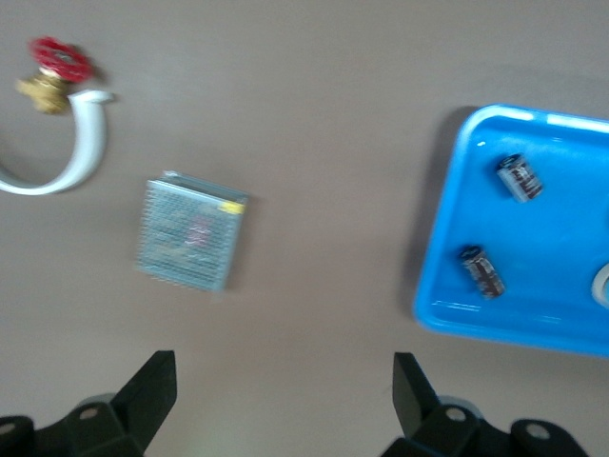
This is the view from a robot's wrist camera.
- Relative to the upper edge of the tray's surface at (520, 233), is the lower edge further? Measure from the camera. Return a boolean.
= True
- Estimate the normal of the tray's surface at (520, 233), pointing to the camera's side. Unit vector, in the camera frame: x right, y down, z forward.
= [-0.04, 0.28, -0.96]
